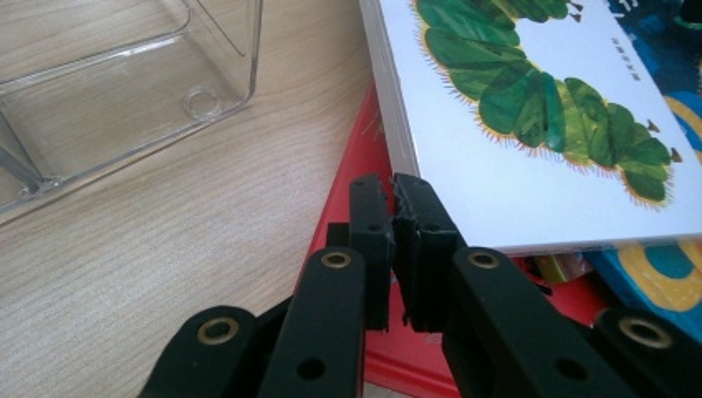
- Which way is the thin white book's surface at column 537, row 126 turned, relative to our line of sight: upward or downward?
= Up
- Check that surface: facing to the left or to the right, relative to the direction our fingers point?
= Right
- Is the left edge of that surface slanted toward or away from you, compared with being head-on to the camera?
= Toward
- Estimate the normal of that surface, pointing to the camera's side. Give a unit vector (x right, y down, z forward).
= [0.21, -0.39, -0.90]
